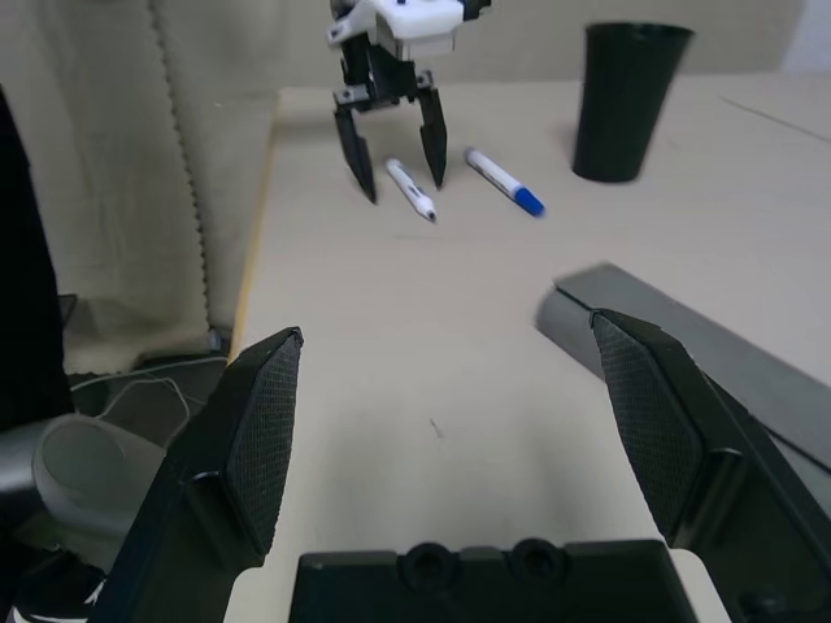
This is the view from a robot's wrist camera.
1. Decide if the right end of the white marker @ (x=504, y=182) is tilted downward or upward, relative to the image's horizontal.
Down.
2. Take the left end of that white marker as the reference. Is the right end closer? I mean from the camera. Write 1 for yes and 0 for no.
1
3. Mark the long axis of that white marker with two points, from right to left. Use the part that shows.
(x=543, y=213) and (x=465, y=151)
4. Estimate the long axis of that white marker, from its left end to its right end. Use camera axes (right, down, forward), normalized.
[0.37, 0.58, -0.73]
